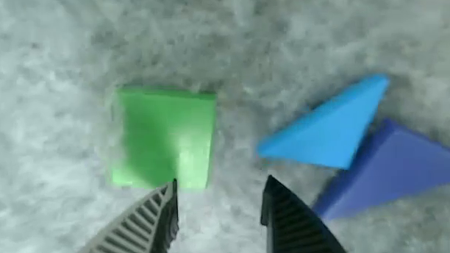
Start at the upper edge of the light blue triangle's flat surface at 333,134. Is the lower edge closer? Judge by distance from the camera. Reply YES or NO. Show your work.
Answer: Normal (right, down, forward): [0.10, 0.45, -0.89]
Result: NO
